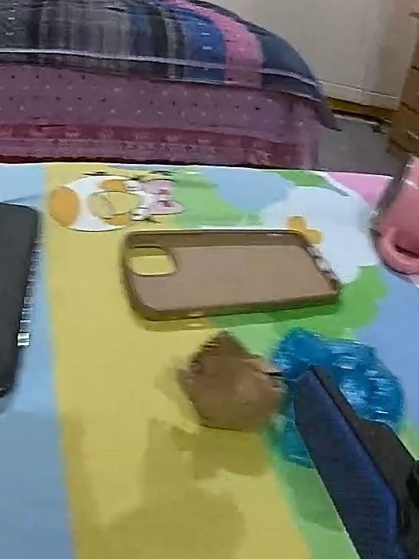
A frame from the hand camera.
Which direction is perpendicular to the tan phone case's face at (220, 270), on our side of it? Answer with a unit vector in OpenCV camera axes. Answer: [0.22, -0.74, -0.64]
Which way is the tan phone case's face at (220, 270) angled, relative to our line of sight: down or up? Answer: up
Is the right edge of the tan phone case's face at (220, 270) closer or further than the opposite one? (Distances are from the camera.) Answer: further
